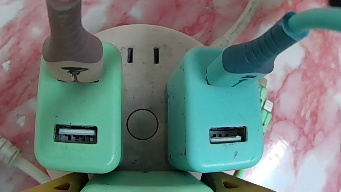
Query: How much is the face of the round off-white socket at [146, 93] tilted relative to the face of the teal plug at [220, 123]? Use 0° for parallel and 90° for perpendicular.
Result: 3°
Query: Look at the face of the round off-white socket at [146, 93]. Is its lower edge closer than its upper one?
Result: yes
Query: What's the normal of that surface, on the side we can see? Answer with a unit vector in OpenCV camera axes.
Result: [0.10, -0.22, -0.97]
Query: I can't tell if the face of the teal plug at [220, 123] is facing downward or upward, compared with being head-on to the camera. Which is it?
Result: upward
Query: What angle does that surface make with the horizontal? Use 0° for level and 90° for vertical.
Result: 3°
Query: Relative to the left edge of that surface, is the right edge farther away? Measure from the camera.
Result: yes
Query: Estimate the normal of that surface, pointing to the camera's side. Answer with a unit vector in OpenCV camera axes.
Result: [0.15, -0.25, -0.96]
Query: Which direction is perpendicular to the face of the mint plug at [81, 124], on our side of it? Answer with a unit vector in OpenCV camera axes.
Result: [0.17, -0.21, -0.96]
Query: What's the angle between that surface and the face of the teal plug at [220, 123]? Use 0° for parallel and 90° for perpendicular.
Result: 2°
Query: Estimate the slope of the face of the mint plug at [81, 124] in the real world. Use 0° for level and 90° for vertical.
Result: 0°
